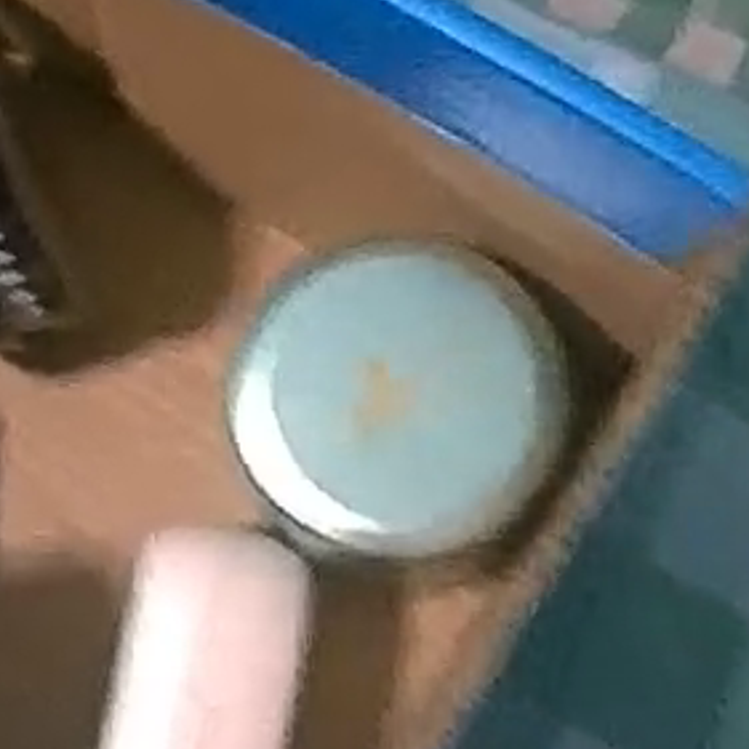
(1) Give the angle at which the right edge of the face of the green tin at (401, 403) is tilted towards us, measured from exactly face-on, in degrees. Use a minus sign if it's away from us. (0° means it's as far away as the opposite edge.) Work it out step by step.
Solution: Normal (right, down, forward): x=-0.03, y=-0.25, z=-0.97
Result: 1
